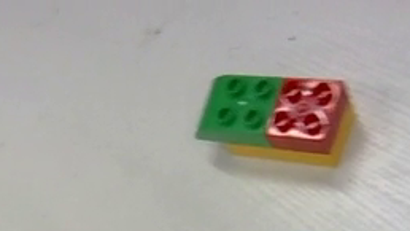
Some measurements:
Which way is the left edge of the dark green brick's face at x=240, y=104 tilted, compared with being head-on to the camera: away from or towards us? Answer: Away
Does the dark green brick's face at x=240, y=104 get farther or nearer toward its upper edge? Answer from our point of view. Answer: Farther
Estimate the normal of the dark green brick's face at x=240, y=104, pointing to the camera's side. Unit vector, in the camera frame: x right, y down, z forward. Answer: (-0.40, -0.39, -0.83)
